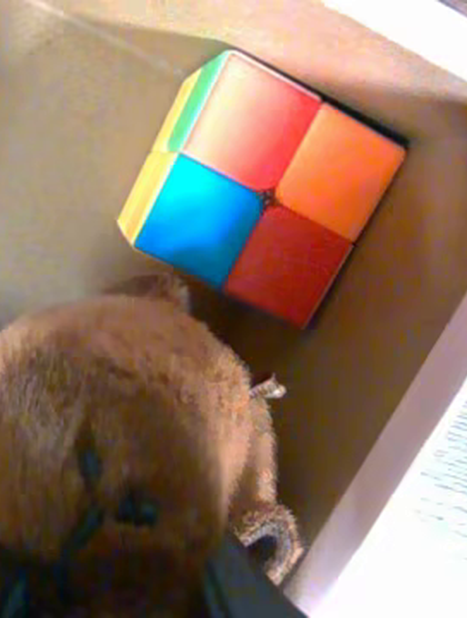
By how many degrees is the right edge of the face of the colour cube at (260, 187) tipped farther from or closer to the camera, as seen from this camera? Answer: Farther by 17°
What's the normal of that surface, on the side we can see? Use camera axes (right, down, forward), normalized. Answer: [0.25, 0.26, -0.93]
